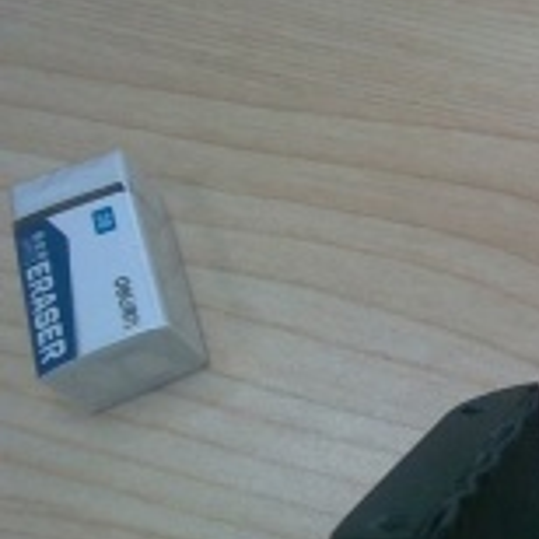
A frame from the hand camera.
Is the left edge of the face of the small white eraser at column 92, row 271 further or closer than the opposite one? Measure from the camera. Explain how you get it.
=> Normal (right, down, forward): (-0.43, -0.61, -0.66)
Result: further
